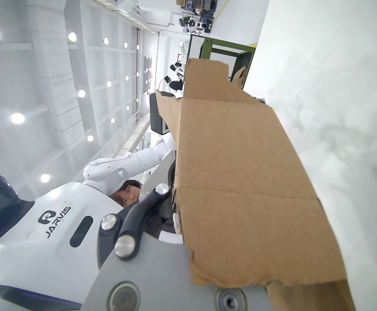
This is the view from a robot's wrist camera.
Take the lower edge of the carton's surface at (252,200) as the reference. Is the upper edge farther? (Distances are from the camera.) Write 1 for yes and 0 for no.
1

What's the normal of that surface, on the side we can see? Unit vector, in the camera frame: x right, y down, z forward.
[0.06, -0.58, -0.81]

